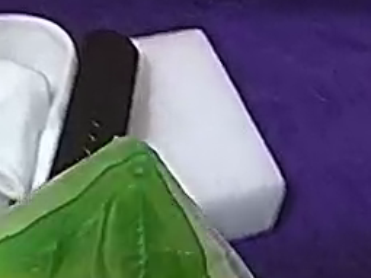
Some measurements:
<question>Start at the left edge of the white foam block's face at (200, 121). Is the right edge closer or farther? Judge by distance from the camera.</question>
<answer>Farther.</answer>
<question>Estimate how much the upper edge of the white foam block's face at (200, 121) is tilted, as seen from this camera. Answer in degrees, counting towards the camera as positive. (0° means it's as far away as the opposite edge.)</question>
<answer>-42</answer>
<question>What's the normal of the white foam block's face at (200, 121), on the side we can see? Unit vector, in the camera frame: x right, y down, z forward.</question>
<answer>x=0.23, y=-0.64, z=-0.74</answer>
